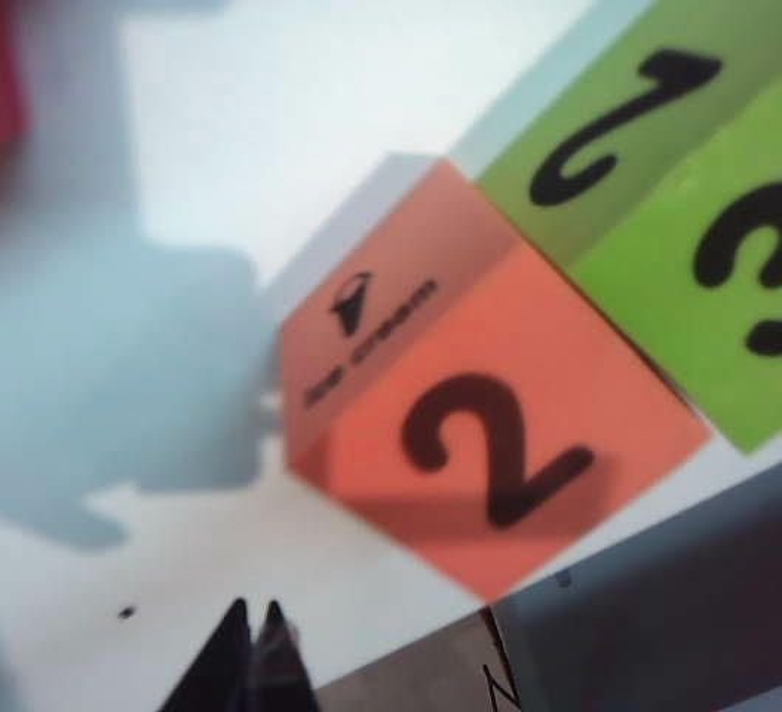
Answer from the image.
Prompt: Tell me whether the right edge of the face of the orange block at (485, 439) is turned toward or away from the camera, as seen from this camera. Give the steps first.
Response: Normal (right, down, forward): [0.15, 0.47, -0.87]
Result: Away from the camera

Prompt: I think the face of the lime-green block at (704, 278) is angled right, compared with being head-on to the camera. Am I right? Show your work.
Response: Normal (right, down, forward): [0.17, 0.44, -0.88]
Result: Yes

